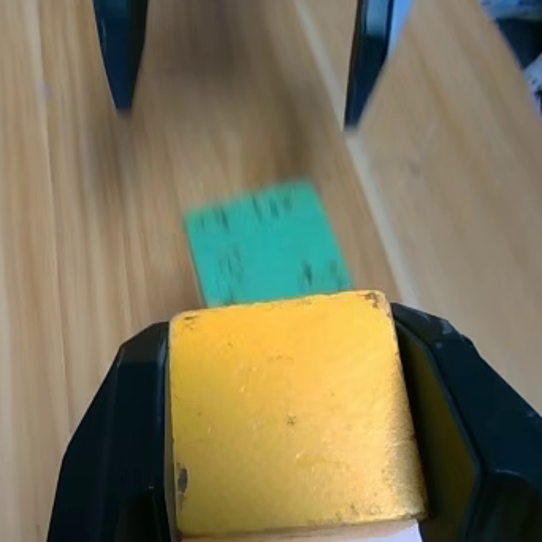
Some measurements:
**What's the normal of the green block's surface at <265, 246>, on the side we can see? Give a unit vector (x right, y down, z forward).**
[0.00, -0.52, -0.85]

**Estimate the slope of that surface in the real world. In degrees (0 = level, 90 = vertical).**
2 degrees

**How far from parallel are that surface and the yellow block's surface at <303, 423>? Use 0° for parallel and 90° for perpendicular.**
3 degrees

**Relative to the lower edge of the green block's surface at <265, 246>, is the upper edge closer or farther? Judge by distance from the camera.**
Farther

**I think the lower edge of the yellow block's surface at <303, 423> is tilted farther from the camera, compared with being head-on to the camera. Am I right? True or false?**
False

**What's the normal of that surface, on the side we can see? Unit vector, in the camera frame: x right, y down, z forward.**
[-0.05, -0.49, -0.87]

